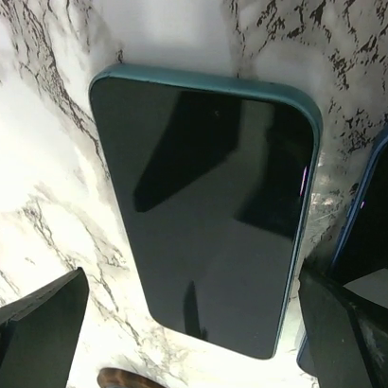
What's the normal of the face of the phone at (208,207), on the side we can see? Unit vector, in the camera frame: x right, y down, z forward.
(-0.37, 0.62, -0.69)
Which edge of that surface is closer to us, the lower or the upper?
upper
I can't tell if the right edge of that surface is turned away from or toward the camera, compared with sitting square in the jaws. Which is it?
toward
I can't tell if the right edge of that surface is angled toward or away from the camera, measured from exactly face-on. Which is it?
toward
